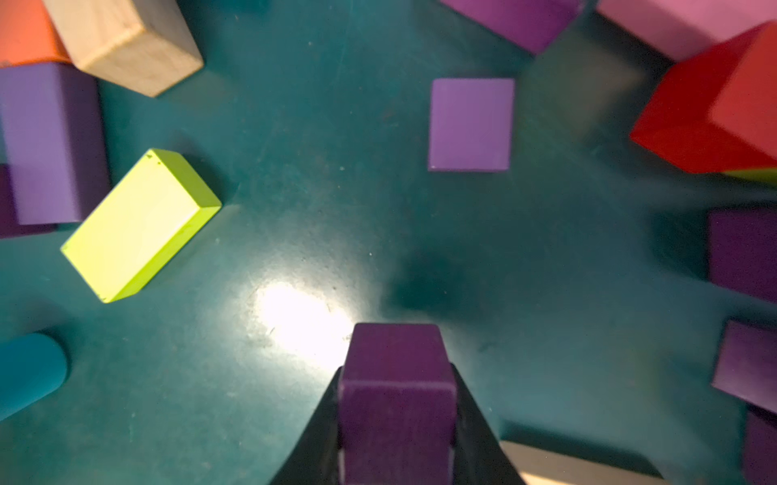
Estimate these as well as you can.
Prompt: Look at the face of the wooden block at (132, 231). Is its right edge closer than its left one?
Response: Yep.

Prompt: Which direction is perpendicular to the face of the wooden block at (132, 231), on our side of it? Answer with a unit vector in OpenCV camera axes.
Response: [-0.07, 0.16, -0.99]

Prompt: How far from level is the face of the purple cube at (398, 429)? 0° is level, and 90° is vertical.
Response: 4 degrees.

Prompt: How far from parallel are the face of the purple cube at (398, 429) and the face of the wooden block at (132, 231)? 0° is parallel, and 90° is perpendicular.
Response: 5 degrees.

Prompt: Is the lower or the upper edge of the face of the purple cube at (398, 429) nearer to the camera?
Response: Upper.

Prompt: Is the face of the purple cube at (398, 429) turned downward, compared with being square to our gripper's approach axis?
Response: Nope.

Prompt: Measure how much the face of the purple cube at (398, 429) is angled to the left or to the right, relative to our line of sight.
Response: 3 degrees right.

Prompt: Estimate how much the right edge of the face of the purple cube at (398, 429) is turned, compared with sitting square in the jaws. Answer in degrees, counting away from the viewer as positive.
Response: 1

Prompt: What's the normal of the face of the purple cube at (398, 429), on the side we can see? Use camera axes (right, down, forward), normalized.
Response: [0.02, 0.15, -0.99]

